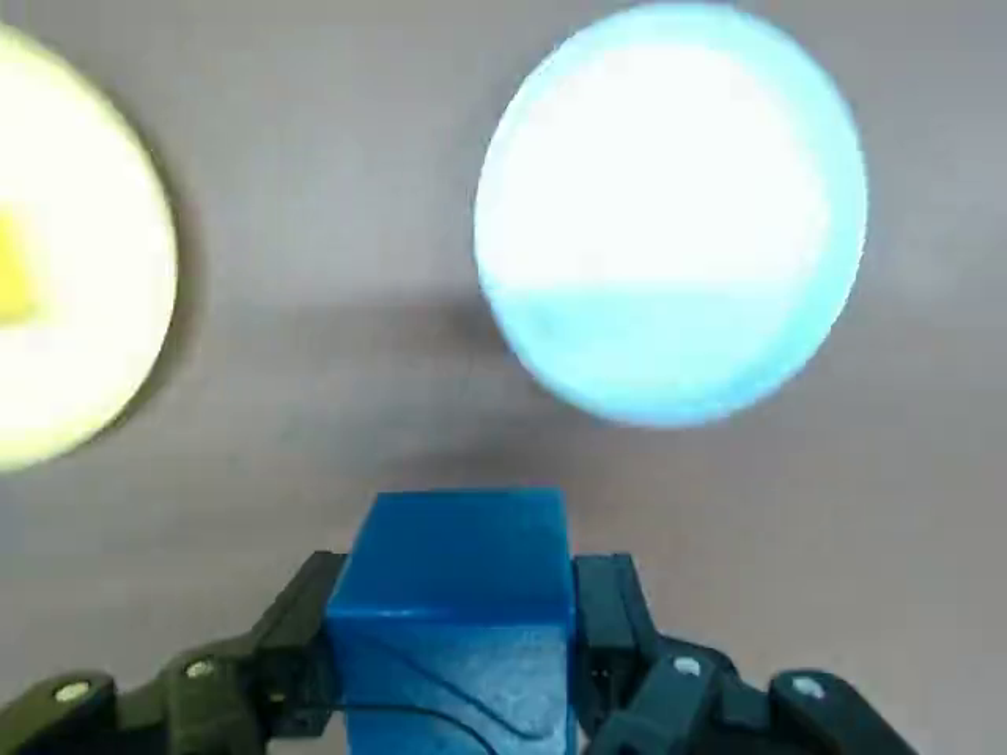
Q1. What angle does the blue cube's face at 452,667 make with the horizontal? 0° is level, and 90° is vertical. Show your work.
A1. Normal (right, down, forward): (-0.05, 0.34, -0.94)
Up: (0.10, 0.18, -0.98)
Result: 13 degrees.

